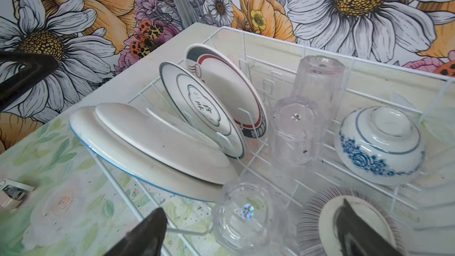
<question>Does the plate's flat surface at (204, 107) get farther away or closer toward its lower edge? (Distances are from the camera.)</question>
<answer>farther away</answer>
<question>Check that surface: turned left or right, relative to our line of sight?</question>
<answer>left</answer>
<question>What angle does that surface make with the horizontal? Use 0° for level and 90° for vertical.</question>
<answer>87°</answer>
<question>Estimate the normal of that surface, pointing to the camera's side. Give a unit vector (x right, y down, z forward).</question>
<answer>[-0.66, 0.66, -0.35]</answer>
